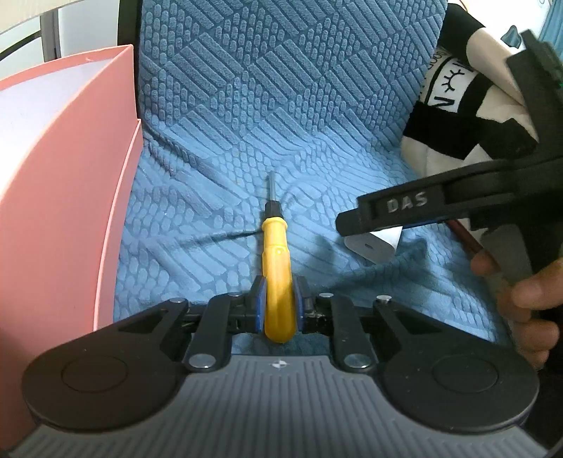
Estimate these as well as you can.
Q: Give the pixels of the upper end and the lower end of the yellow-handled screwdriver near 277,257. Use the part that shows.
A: 271,171 and 283,342
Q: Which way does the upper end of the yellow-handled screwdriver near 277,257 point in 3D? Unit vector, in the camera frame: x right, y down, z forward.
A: [-0.06, -0.65, 0.76]
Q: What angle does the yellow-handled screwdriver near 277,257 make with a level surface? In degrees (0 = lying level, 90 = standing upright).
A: 10 degrees
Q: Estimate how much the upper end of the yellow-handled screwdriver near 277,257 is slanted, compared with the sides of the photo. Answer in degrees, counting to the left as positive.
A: 4
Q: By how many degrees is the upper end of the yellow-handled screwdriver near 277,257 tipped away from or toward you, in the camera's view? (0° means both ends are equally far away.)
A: 49 degrees away
